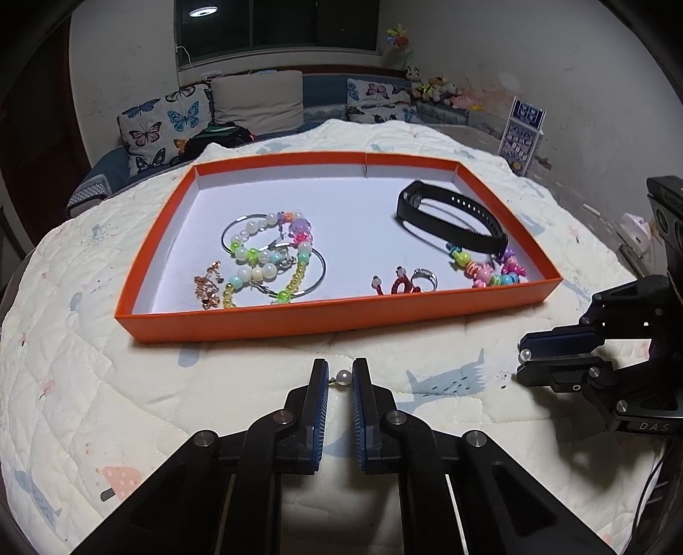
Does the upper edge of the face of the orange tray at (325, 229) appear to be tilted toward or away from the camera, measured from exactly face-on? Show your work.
Normal (right, down, forward): (0.06, -0.67, -0.74)
Result: away from the camera
